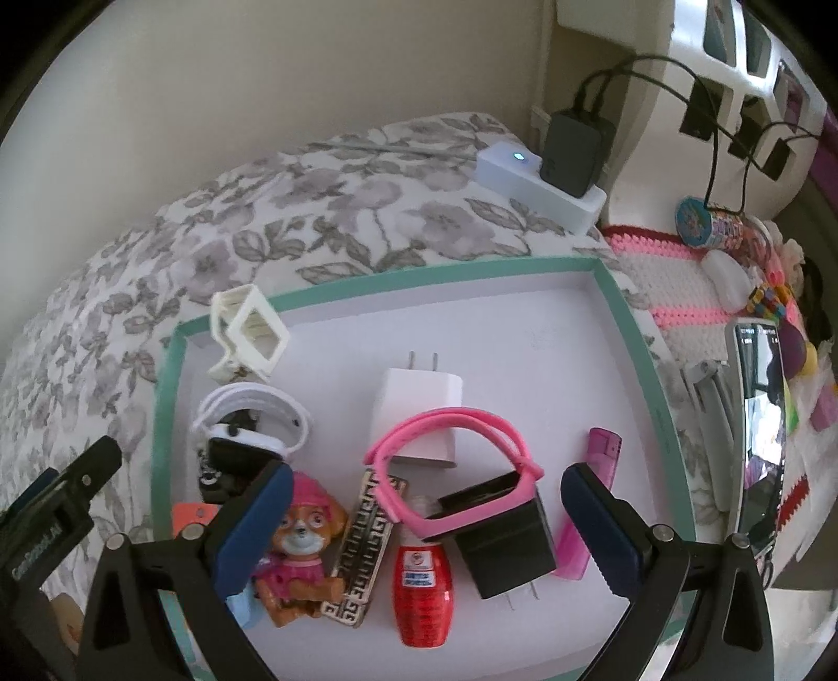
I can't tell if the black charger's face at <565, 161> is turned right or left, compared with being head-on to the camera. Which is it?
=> left
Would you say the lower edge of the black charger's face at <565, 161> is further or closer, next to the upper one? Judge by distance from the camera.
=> further
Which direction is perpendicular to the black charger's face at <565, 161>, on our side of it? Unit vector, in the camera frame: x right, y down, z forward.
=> [-0.65, 0.70, -0.30]
